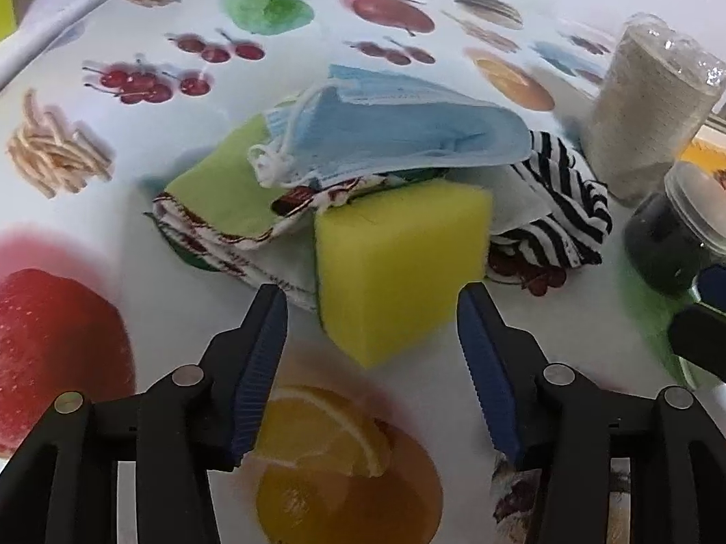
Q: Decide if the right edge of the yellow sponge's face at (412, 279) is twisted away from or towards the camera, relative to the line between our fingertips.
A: away from the camera
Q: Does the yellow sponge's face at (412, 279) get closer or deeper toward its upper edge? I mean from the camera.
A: closer
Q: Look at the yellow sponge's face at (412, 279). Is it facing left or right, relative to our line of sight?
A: right
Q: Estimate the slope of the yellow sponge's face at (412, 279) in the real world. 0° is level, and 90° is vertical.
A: 55 degrees
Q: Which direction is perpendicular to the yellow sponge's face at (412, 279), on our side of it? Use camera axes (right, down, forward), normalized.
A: x=0.58, y=0.35, z=-0.74
